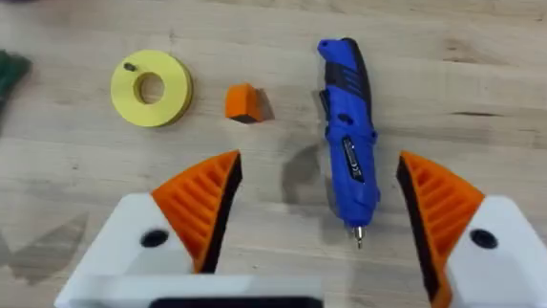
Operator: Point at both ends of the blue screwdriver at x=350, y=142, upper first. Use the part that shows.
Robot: x=342, y=37 and x=359, y=248
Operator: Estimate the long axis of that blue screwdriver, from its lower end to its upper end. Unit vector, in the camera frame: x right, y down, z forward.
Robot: (-0.06, -1.00, 0.03)
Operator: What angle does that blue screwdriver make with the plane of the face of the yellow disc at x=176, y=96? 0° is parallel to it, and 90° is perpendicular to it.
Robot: 2 degrees
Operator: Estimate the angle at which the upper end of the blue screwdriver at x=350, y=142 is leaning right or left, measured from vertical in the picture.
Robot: 4 degrees left
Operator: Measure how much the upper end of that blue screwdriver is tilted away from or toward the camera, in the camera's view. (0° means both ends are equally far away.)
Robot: 3 degrees away
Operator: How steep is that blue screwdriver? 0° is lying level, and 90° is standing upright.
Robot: 2 degrees
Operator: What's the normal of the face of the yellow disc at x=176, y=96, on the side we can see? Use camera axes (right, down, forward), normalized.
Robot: (-0.13, 0.02, -0.99)
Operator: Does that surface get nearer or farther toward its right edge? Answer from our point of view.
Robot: Nearer
